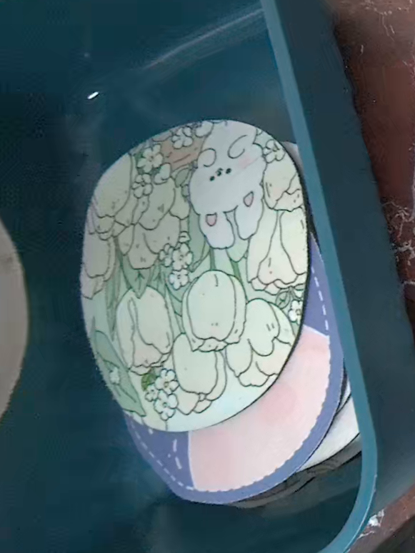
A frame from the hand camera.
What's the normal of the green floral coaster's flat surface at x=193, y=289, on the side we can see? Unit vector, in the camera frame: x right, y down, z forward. (-0.81, -0.04, -0.58)
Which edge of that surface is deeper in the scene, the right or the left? Left.
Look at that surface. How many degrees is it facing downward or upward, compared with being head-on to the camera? Up by 3°.
